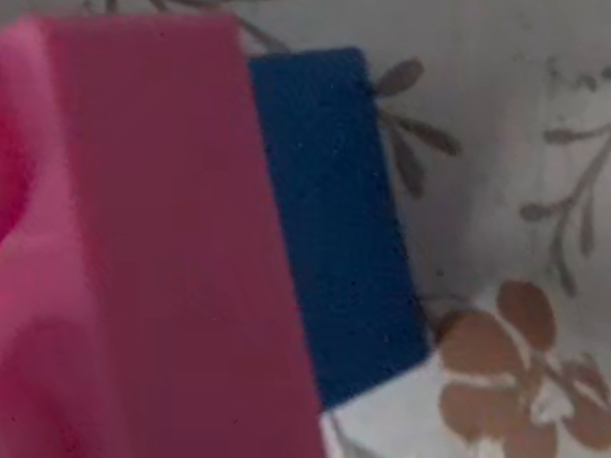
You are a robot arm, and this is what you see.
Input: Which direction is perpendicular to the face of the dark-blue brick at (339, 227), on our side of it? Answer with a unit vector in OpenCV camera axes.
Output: [0.71, -0.13, -0.69]
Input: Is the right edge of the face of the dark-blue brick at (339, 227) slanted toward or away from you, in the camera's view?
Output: away from me
